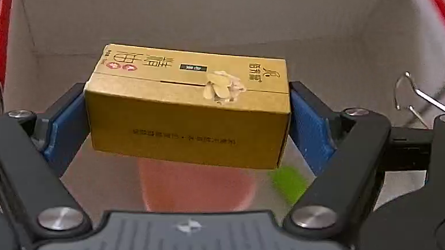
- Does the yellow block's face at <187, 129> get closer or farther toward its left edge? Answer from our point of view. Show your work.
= Normal (right, down, forward): x=-0.07, y=0.62, z=-0.78
Result: Farther
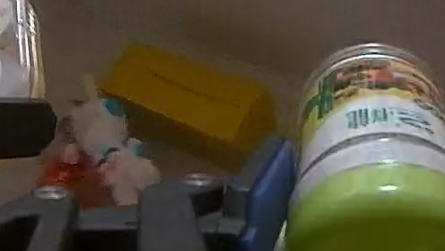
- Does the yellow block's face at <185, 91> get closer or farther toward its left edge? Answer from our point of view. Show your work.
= Normal (right, down, forward): x=-0.26, y=-0.41, z=-0.87
Result: Farther
